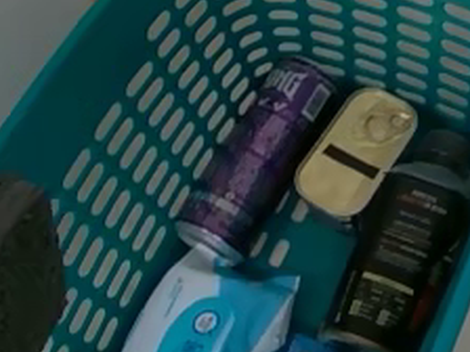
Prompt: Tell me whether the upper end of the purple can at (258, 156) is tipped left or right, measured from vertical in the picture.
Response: Right

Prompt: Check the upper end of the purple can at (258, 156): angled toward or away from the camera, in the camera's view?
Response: Away

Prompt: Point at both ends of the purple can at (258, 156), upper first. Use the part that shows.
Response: (314, 64) and (201, 250)

